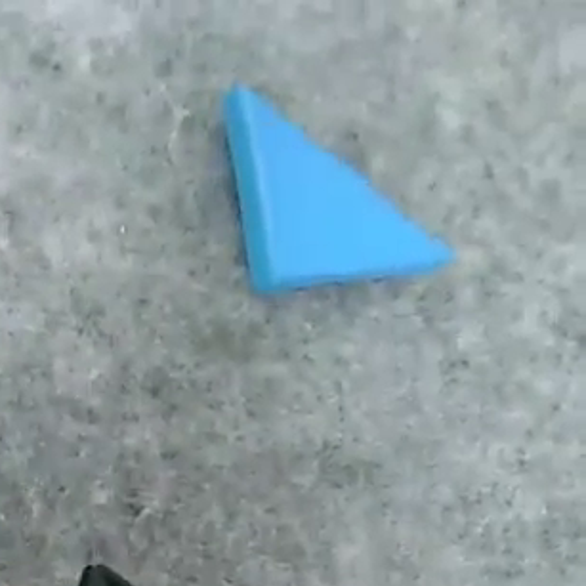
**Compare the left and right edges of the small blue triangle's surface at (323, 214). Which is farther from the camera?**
Right

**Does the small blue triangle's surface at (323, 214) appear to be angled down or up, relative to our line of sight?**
Up

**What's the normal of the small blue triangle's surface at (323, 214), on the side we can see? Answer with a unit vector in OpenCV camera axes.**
(0.44, -0.22, -0.87)

